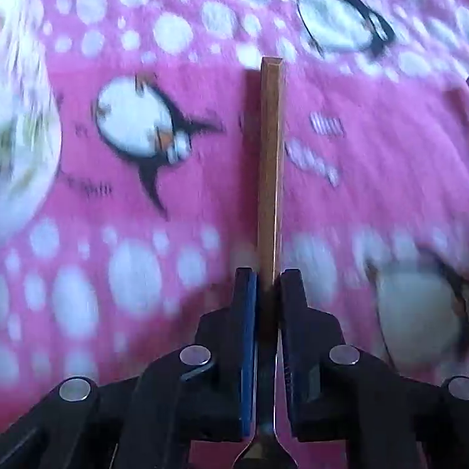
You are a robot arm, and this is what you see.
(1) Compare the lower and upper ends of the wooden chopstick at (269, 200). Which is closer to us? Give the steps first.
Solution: Ends: upper (271, 58); lower (266, 341)
Axis, lower to upper (right, down, forward): [0.05, -0.96, 0.28]
Result: the lower end
